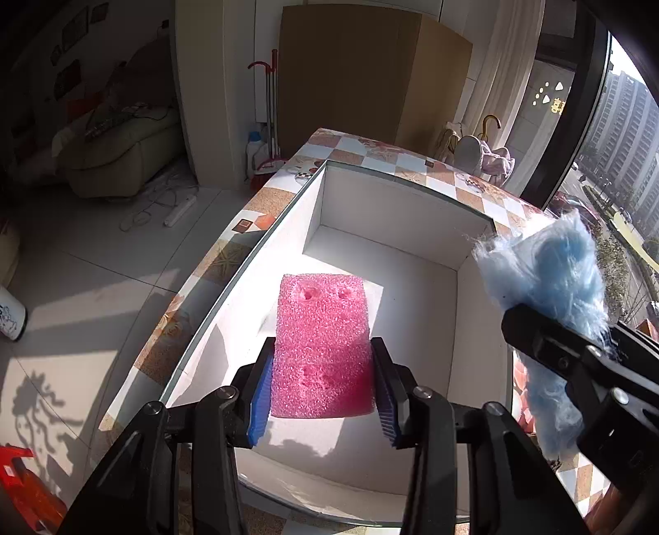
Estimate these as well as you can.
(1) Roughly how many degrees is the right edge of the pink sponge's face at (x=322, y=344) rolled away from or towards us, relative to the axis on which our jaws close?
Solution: 4° away
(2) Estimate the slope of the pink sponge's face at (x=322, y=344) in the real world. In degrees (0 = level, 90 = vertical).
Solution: 2°
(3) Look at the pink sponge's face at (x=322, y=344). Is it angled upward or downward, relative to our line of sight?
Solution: up
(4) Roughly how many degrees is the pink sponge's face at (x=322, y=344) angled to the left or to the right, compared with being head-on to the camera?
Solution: 5° right
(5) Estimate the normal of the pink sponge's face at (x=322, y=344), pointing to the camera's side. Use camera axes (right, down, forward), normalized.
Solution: x=0.10, y=-0.59, z=-0.80
